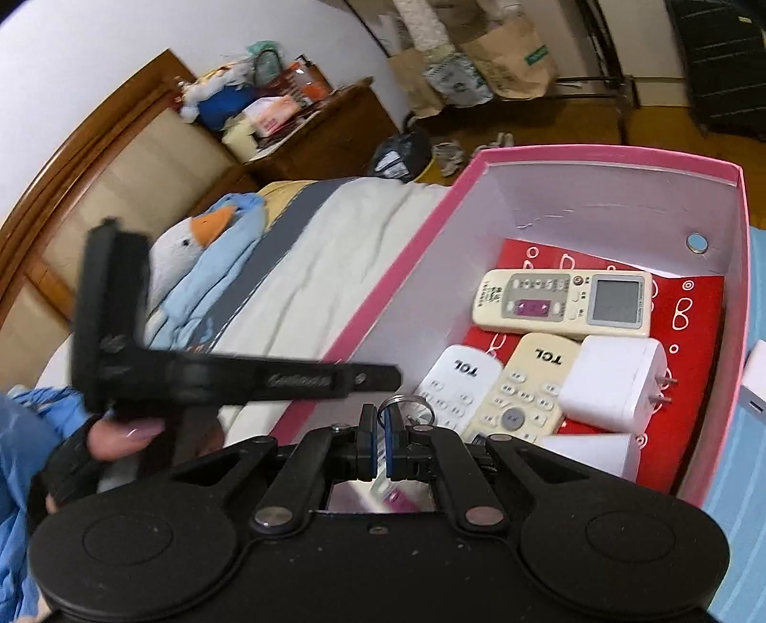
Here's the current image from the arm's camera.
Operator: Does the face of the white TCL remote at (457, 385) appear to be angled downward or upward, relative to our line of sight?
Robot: upward
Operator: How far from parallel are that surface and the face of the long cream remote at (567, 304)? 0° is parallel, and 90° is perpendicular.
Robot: 12°
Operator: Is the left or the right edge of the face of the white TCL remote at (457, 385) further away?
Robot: the left edge
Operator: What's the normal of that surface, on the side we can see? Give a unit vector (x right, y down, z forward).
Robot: x=-0.49, y=-0.63, z=-0.60
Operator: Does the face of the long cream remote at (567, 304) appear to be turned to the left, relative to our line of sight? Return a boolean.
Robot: true
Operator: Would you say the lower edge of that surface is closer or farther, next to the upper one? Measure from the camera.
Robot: closer
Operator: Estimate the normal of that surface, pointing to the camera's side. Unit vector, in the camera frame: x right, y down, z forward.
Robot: x=-0.60, y=-0.46, z=-0.65
